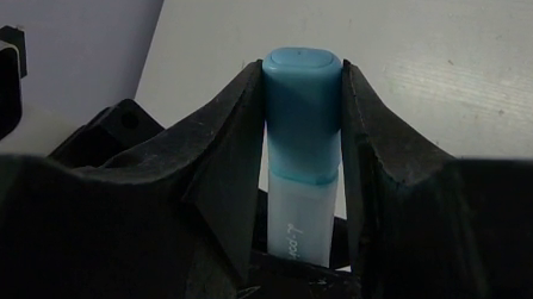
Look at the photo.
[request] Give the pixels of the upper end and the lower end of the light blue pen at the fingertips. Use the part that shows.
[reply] (307,48) and (300,266)
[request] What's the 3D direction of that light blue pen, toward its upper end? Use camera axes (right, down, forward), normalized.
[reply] (-0.02, -0.75, -0.67)
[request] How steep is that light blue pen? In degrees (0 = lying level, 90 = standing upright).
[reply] 34°
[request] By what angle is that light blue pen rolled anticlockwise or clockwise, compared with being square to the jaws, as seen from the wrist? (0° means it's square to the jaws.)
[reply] clockwise by 3°
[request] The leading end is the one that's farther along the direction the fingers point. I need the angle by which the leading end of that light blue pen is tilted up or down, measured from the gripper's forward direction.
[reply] up by 66°
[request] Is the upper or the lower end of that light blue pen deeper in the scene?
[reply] lower
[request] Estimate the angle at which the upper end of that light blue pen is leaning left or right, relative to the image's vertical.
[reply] right by 2°
